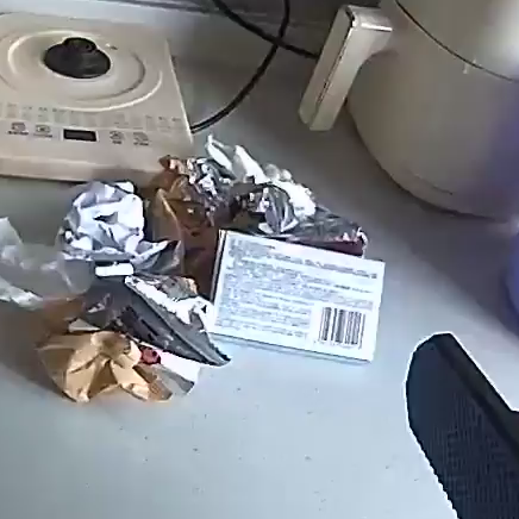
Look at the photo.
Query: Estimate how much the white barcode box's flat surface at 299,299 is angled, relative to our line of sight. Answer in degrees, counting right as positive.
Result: 17
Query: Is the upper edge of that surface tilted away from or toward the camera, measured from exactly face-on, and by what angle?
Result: away by 12 degrees
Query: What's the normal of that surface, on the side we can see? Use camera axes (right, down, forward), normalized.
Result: x=0.24, y=-0.25, z=-0.94
